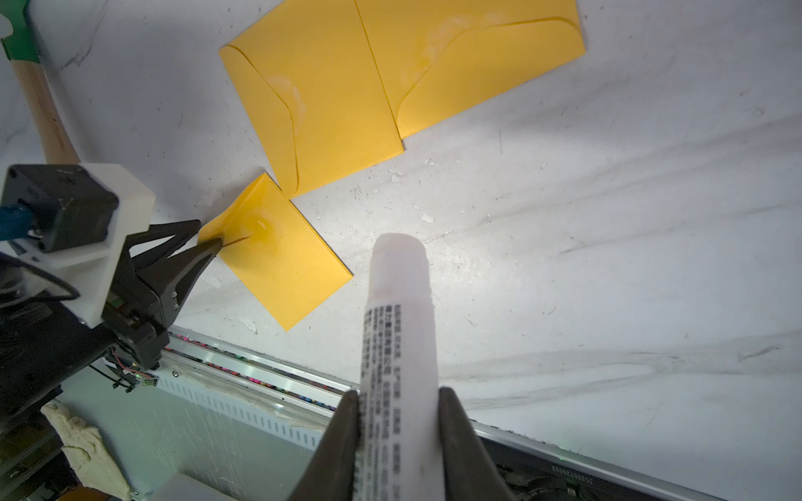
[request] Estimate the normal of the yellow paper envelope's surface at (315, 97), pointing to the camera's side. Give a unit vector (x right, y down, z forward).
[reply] x=-0.26, y=0.40, z=-0.88
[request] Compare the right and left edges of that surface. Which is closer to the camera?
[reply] the right edge
